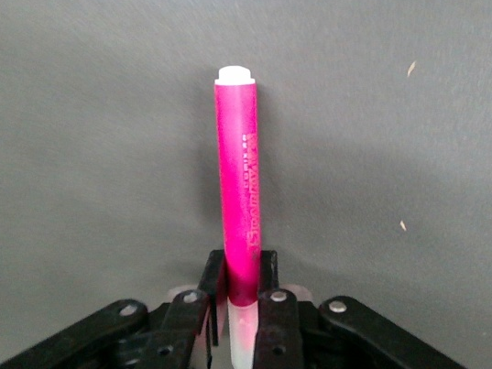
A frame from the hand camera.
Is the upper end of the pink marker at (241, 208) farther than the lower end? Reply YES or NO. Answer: NO
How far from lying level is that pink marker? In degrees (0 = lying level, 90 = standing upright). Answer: 3 degrees
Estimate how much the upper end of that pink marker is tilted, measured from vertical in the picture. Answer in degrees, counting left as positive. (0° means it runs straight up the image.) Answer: 1
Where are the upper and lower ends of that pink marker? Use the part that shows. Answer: (237, 66) and (245, 368)
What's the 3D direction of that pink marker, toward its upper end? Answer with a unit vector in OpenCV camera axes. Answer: [-0.02, -0.94, -0.34]
